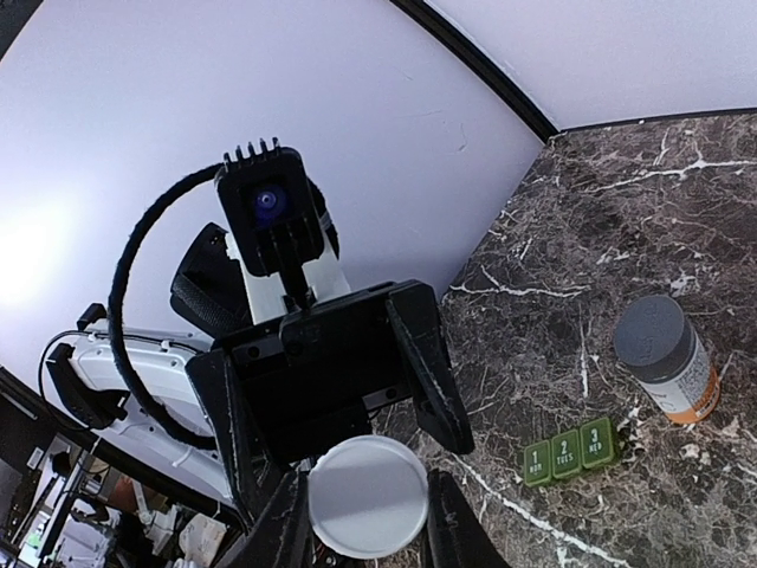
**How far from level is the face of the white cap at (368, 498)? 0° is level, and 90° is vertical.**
59°

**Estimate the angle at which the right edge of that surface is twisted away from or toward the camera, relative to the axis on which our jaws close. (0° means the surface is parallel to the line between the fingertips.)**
toward by 3°

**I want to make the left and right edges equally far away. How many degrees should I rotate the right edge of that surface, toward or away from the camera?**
turn it away from the camera by 3°

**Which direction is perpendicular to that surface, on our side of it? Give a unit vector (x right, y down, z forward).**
(-0.03, -0.32, -0.95)

